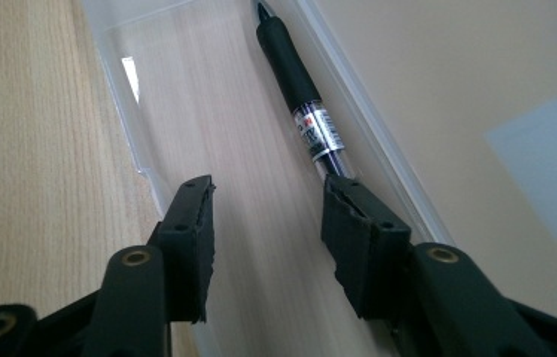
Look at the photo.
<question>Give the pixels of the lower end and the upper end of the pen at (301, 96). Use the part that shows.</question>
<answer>(340, 182) and (258, 2)</answer>
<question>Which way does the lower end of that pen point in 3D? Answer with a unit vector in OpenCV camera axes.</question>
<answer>[0.36, 0.91, -0.23]</answer>
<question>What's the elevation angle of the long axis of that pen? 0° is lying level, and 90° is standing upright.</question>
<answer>0 deg</answer>
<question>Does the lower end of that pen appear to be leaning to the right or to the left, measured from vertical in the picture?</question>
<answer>To the right</answer>
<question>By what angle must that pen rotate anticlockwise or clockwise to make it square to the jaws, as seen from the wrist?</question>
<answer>Turn it 23 deg clockwise</answer>
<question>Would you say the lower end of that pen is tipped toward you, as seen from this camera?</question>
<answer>Yes</answer>
